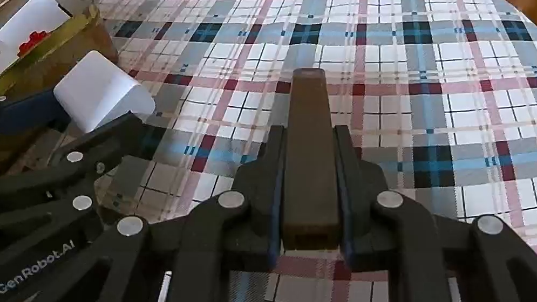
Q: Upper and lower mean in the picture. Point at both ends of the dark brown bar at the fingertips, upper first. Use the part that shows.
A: x=306, y=68 and x=313, y=249
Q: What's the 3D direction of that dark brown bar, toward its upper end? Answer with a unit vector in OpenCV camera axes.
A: [0.08, -0.65, 0.76]
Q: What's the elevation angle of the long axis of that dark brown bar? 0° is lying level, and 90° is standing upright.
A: 18 degrees
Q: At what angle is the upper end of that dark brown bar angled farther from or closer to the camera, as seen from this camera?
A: farther from the camera by 53 degrees
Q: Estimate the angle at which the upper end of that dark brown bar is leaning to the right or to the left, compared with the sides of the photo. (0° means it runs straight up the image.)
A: to the left by 2 degrees
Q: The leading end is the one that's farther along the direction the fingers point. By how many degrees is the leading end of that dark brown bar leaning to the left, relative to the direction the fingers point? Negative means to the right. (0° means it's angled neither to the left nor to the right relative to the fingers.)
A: 1
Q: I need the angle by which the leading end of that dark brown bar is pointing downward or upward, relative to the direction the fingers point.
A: upward by 8 degrees
